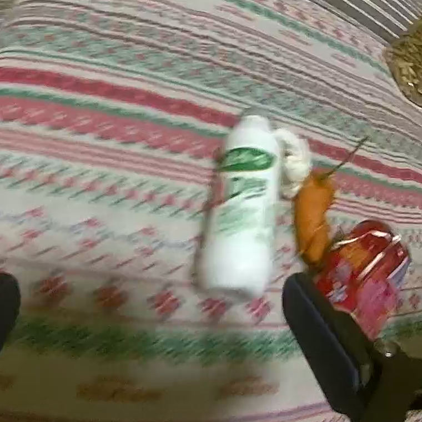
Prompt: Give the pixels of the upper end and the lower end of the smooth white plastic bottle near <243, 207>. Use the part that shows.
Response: <251, 112> and <231, 300>

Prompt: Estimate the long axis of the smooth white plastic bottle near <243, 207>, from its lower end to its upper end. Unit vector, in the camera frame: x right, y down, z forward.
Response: (0.14, -0.88, 0.45)

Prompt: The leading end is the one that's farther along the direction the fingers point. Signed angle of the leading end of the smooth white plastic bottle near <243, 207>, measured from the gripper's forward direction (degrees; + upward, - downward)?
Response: 45

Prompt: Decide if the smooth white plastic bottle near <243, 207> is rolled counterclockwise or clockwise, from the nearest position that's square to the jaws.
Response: CW

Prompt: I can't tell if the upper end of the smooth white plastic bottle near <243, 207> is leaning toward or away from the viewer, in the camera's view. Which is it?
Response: Away

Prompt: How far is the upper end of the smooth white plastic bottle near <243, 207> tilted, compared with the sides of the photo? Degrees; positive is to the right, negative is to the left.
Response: 6

